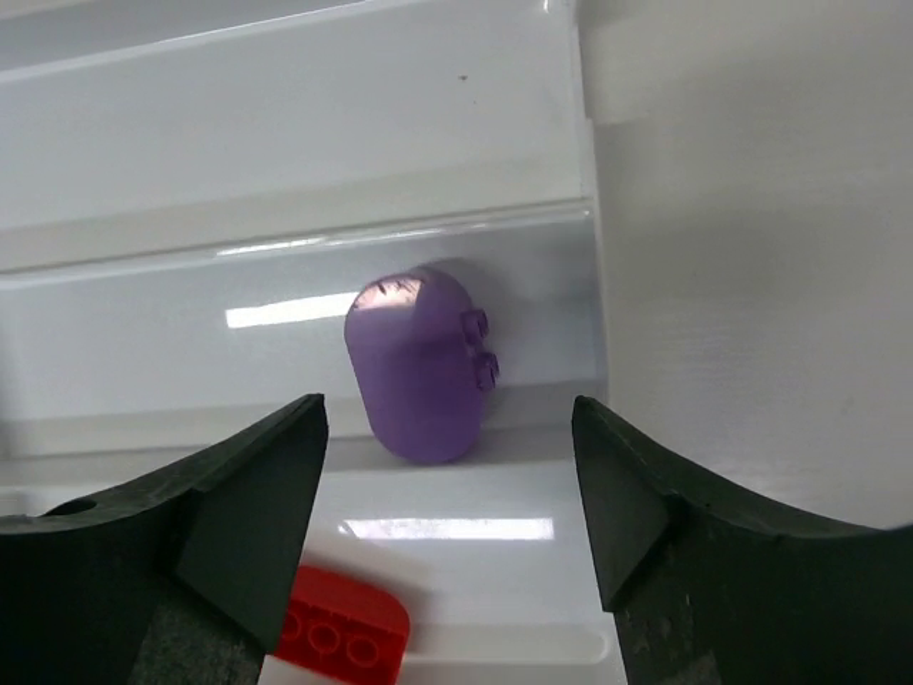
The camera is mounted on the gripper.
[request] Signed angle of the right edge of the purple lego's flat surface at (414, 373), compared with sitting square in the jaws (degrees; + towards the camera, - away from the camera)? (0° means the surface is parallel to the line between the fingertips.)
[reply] 6
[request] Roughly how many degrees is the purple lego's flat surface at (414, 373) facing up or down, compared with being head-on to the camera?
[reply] 15° down.
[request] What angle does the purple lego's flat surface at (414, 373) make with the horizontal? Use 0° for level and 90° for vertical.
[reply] 1°.
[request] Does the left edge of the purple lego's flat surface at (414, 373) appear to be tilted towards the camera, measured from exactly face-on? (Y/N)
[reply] N
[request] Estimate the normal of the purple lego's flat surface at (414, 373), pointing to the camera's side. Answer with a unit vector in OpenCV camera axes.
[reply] (-0.13, 0.20, -0.97)
